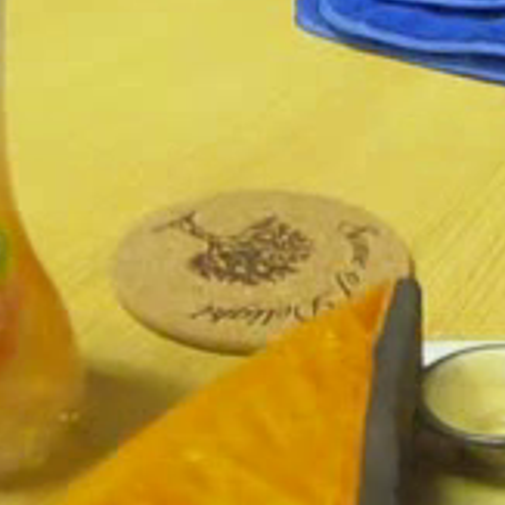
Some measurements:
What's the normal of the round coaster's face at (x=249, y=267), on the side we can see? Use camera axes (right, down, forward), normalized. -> x=-0.08, y=-0.81, z=-0.58
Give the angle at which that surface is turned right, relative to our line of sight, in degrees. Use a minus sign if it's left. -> -8
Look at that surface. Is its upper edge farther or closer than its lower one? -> farther
